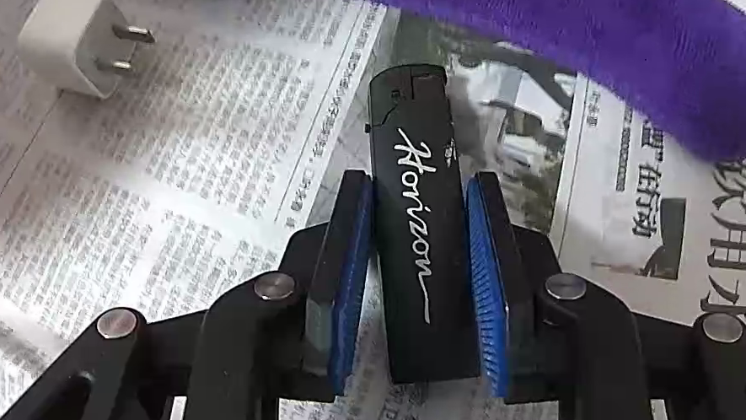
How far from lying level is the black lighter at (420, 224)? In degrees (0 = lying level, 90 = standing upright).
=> 1°
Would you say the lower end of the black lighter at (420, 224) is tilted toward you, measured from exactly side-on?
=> yes
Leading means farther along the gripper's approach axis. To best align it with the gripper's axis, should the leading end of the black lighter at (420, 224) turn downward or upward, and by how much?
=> turn it 41° down
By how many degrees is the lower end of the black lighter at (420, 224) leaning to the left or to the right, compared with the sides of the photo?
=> 6° right
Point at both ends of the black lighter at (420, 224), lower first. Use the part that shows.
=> (437, 381) and (404, 65)
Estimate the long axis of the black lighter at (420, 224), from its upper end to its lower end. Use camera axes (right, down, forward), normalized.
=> x=0.06, y=0.95, z=-0.30
